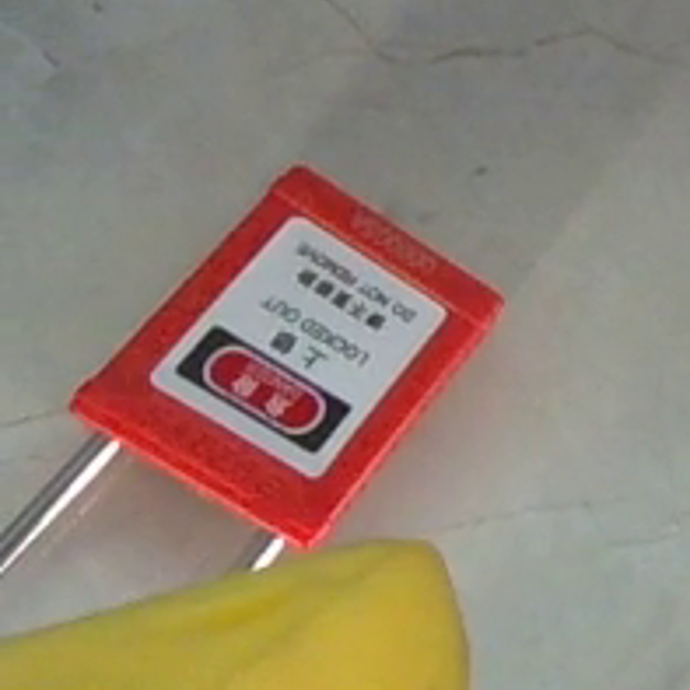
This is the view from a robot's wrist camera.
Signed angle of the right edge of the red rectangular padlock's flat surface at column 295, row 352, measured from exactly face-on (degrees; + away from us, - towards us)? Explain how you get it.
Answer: Normal (right, down, forward): (0.02, -0.16, -0.99)
Result: 0
